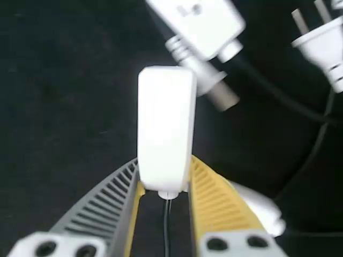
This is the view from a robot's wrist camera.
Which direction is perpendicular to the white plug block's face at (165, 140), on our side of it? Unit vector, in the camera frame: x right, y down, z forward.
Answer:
(-0.09, 0.29, -0.95)
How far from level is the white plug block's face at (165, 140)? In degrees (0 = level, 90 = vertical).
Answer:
3 deg
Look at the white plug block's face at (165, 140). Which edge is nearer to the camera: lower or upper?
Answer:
upper
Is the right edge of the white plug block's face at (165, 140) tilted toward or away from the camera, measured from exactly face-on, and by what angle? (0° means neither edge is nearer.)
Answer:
toward by 7 deg
